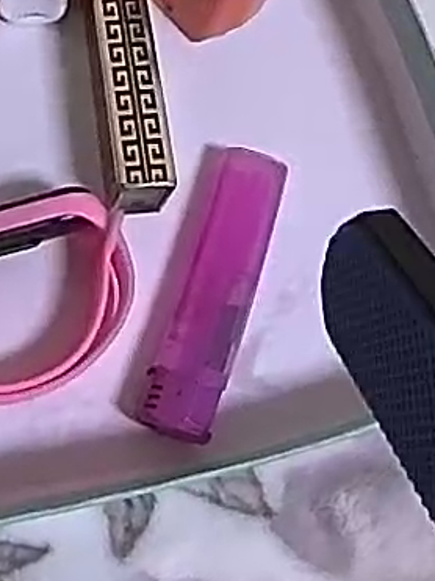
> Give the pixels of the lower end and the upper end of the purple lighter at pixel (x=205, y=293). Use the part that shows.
(x=156, y=436) and (x=248, y=148)
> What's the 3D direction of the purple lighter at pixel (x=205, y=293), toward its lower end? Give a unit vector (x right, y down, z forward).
x=-0.26, y=0.90, z=-0.35
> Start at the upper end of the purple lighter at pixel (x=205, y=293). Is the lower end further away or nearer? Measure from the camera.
Nearer.
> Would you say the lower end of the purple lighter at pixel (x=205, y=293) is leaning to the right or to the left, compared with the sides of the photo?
To the left.
